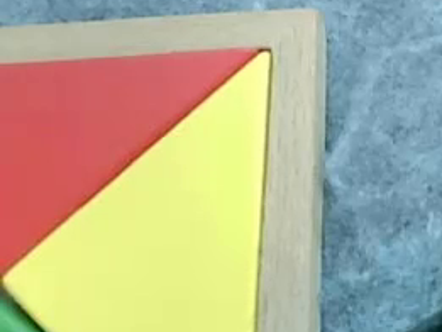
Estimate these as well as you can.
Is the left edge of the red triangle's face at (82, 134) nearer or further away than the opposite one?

further away

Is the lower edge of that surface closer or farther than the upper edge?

closer

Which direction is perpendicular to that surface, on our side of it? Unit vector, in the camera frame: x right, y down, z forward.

x=-0.33, y=-0.38, z=-0.86

